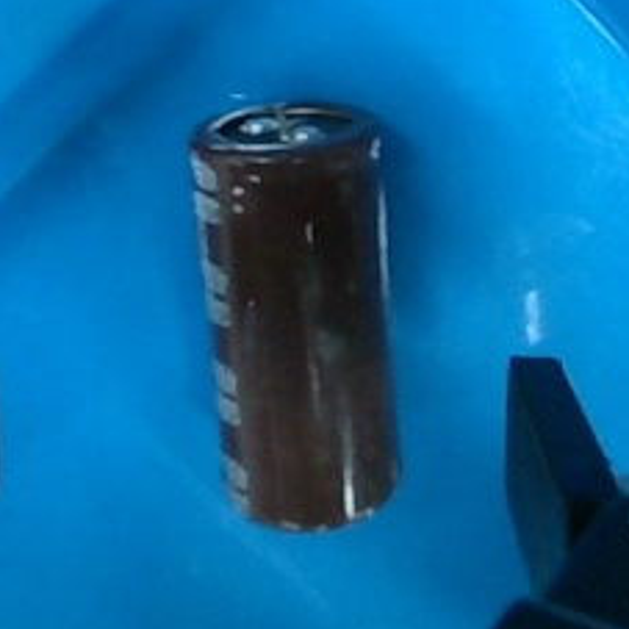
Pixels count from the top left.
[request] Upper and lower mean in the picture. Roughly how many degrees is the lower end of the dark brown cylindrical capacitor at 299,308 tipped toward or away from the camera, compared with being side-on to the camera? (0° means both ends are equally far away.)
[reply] away from the camera by 25 degrees
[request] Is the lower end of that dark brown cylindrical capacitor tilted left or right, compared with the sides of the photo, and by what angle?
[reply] right by 3 degrees
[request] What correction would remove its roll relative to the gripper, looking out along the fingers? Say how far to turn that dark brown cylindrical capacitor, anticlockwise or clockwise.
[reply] turn it clockwise by 1 degree
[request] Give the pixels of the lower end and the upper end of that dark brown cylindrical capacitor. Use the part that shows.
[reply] 310,529 and 289,105
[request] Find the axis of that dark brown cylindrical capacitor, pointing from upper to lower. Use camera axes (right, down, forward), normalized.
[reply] (0.04, 0.91, 0.42)
